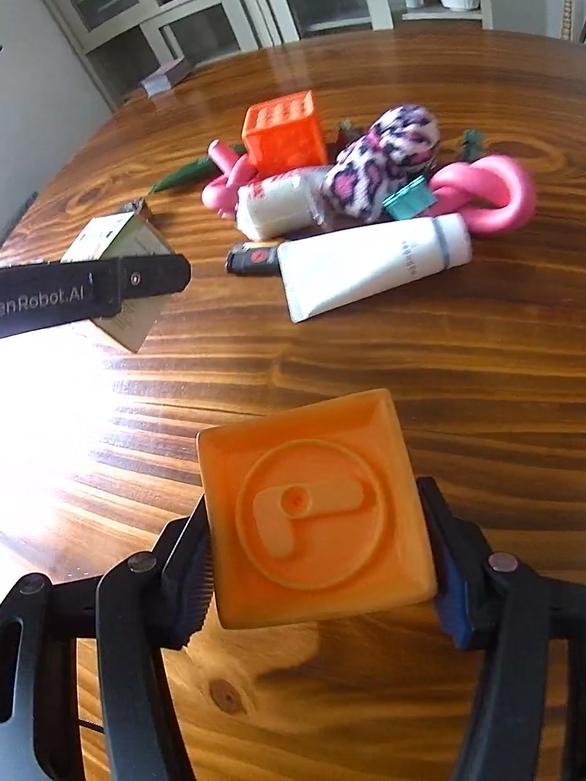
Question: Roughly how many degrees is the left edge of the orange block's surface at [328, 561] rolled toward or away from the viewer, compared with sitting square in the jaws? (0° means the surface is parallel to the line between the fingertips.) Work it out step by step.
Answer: Normal (right, down, forward): x=-0.20, y=-0.39, z=-0.90
Line between the fingertips: x=1.00, y=0.00, z=-0.07
Result: away by 8 degrees

